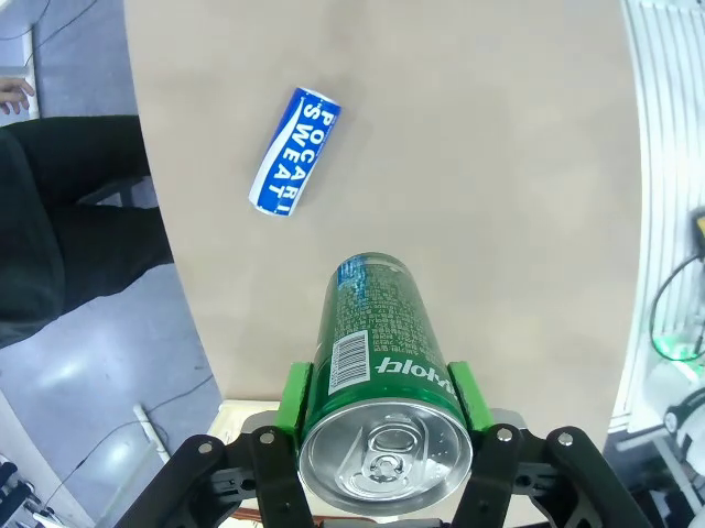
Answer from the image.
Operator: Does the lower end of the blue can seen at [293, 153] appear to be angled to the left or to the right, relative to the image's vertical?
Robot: Left
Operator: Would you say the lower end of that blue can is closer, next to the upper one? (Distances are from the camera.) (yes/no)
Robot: No
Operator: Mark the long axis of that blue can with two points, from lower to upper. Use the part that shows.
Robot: [267, 213] and [321, 94]
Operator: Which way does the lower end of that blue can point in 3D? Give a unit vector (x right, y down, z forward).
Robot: x=-0.44, y=0.83, z=0.36
